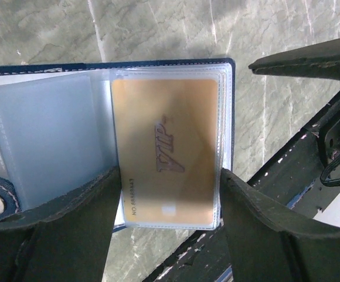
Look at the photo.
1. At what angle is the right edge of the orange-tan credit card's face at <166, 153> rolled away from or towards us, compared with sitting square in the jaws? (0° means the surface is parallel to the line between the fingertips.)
3° towards us
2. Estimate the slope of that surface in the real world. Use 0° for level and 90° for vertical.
35°
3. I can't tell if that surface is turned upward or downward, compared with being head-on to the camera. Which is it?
Downward
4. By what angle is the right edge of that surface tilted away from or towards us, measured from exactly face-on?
7° towards us
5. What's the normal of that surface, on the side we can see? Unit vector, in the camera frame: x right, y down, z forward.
(-0.10, 0.31, -0.95)
